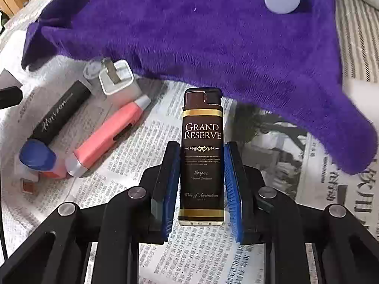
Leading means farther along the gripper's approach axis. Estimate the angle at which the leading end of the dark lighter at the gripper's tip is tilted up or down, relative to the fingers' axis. 43° up
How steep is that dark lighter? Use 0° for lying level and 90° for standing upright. 0°
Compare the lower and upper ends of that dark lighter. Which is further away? upper
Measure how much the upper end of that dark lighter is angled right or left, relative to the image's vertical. 1° left
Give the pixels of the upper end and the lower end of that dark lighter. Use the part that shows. (x=200, y=87) and (x=203, y=225)
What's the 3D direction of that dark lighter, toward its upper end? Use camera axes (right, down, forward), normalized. (0.00, -0.94, 0.33)
